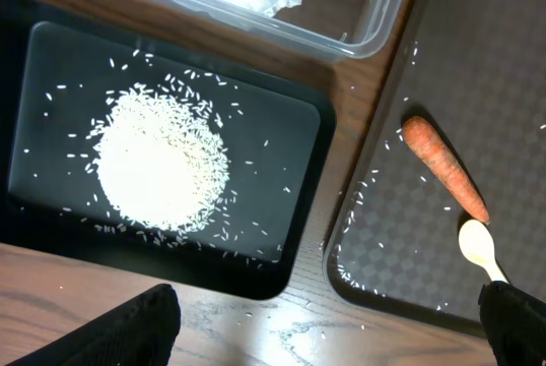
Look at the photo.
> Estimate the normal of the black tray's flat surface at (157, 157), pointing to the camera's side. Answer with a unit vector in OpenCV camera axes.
(-0.07, 0.18, -0.98)
